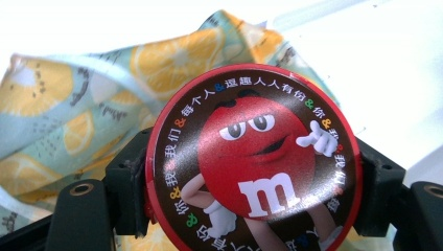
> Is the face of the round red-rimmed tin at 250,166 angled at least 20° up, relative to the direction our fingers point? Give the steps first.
Normal (right, down, forward): [0.05, -0.21, -0.98]
Fingers: [0.00, -0.30, 0.95]
Result: Yes
